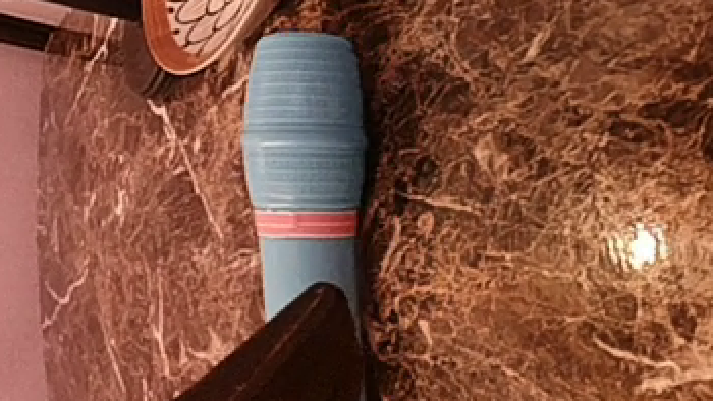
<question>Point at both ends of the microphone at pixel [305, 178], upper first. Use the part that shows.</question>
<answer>[310, 34] and [308, 322]</answer>
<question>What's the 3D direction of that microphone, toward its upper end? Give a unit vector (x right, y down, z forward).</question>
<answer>(0.02, -0.99, -0.17)</answer>
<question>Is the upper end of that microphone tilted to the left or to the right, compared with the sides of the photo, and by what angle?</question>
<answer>0 deg</answer>
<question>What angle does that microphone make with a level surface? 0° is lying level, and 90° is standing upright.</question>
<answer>5 deg</answer>
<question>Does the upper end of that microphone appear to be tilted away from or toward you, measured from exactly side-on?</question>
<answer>Toward</answer>
